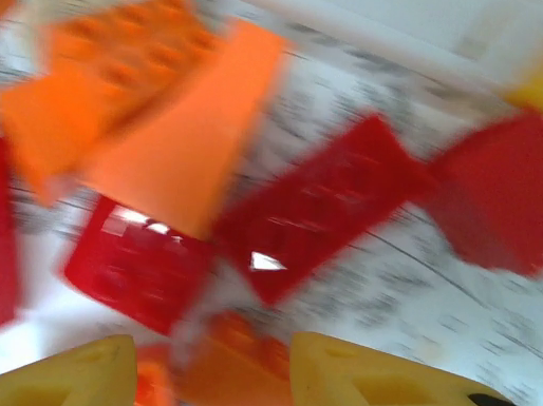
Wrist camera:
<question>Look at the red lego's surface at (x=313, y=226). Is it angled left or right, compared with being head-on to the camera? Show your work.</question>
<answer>Normal (right, down, forward): [0.12, -0.02, -0.99]
Result: Right.</answer>
